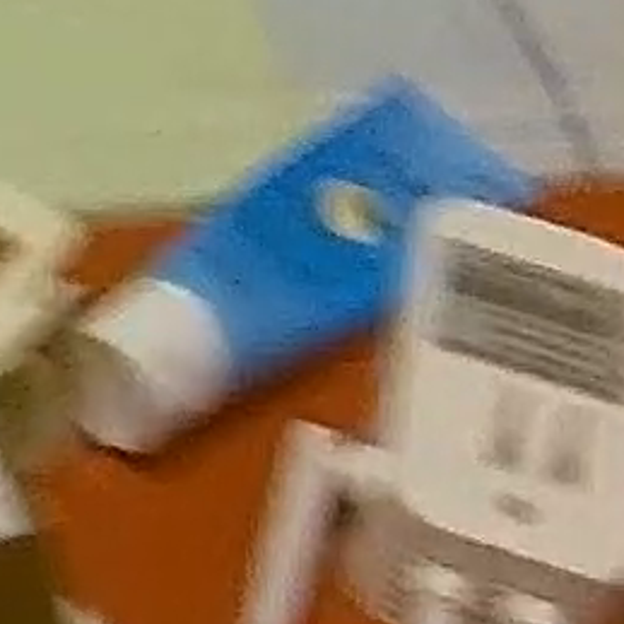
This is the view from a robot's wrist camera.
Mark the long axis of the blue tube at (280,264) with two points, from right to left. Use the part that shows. (467,93) and (86,431)
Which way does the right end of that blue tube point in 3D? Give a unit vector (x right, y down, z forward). (0.49, -0.42, 0.76)
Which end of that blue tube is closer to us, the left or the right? Left.
